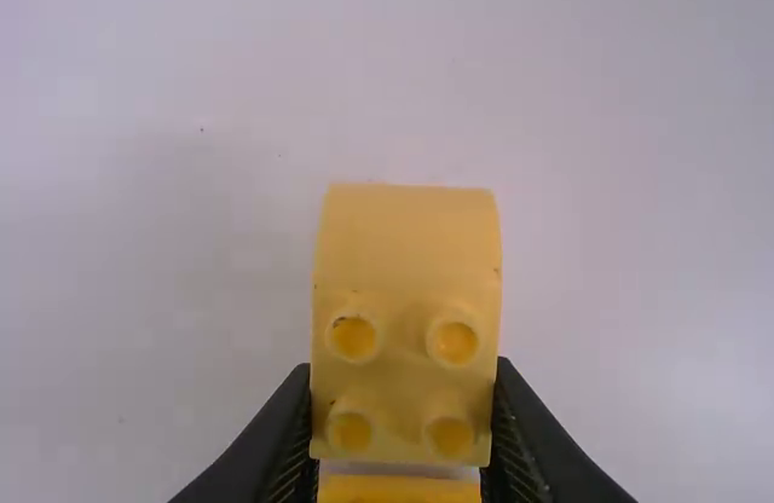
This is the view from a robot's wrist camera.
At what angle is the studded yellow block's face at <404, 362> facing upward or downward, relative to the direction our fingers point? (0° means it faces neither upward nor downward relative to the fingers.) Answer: Upward by 20°.
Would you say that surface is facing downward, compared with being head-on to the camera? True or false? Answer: True.
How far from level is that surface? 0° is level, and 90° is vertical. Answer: 11°.
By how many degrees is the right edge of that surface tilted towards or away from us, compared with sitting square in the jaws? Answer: Away from us by 1°.
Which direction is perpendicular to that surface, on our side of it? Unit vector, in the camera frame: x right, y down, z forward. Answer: (-0.01, 0.18, -0.98)
